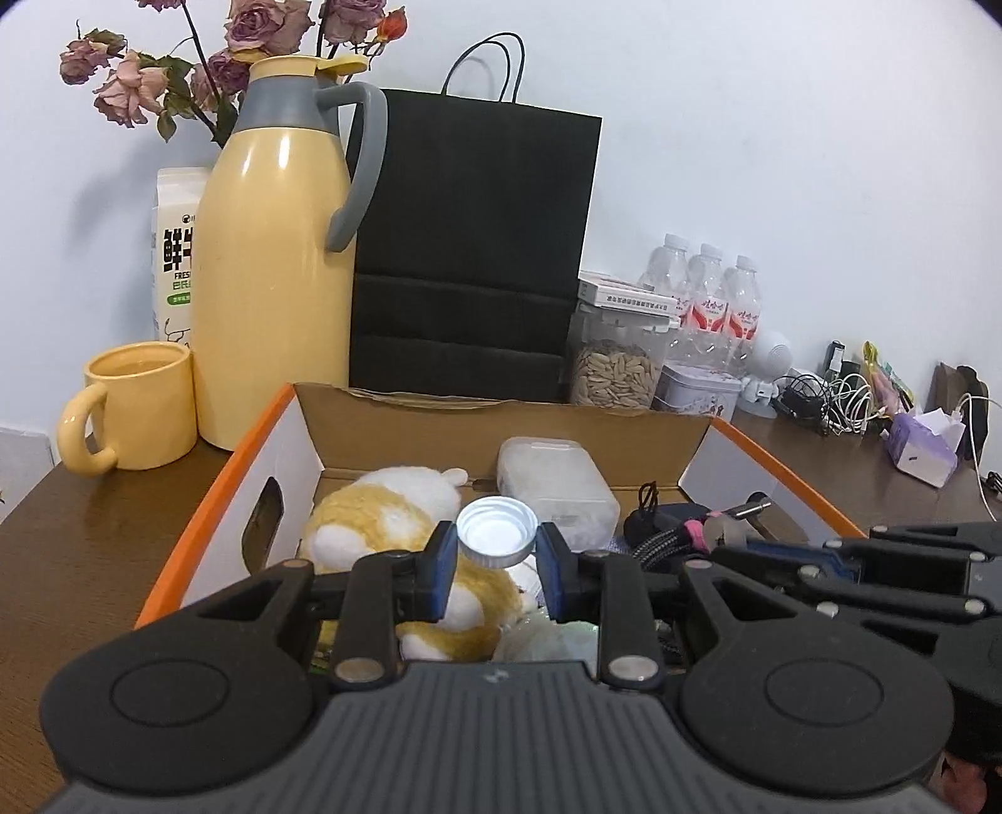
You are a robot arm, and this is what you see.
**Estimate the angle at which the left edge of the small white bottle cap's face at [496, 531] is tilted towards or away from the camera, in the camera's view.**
1 degree towards the camera

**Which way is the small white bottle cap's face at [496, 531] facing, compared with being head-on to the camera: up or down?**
Up

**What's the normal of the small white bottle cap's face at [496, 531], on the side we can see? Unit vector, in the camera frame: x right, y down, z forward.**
[0.02, -0.79, -0.62]

